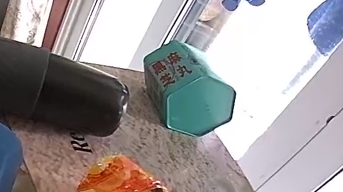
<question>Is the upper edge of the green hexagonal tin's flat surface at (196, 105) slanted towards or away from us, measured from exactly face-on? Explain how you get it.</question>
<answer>Normal (right, down, forward): [0.33, 0.60, -0.73]
Result: Towards us.</answer>
